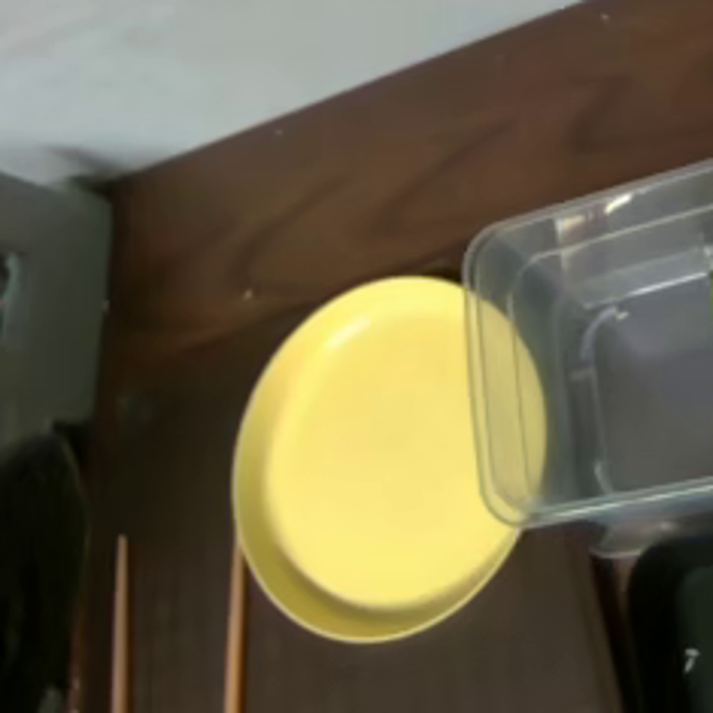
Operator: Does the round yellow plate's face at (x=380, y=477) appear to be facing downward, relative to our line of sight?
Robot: No.
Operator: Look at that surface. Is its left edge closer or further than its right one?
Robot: Further.
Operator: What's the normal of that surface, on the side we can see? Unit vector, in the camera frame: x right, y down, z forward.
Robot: [-0.54, -0.26, -0.80]
